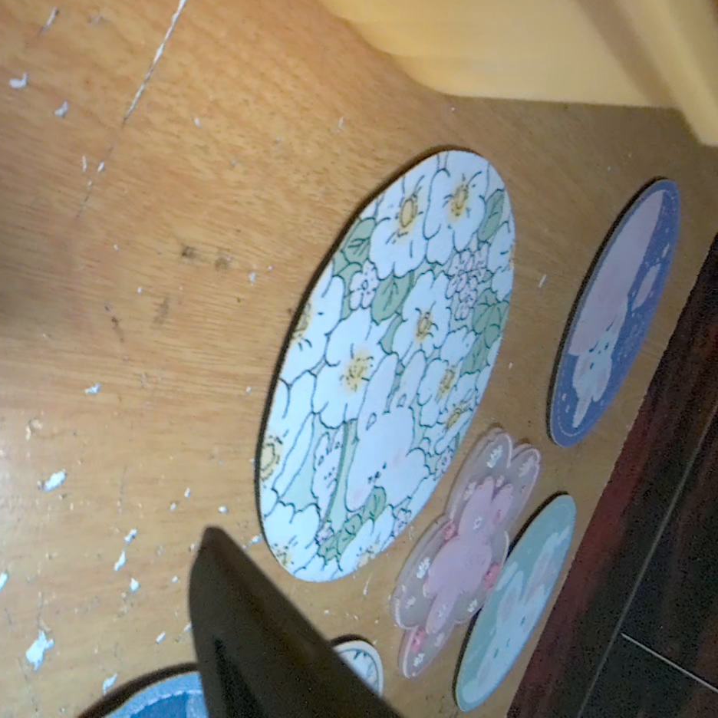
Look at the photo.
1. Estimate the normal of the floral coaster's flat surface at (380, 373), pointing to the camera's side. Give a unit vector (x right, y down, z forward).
x=0.86, y=0.34, z=-0.38
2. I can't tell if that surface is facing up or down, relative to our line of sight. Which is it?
Down
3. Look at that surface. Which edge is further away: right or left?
The right edge
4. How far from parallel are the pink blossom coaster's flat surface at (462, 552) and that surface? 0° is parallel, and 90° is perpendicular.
1 degree
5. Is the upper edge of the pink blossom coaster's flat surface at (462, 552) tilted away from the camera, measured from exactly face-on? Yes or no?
No
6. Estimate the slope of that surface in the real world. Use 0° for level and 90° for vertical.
0 degrees
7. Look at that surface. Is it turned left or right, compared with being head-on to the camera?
Right
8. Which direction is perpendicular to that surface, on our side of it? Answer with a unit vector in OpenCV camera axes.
x=0.86, y=0.34, z=-0.39
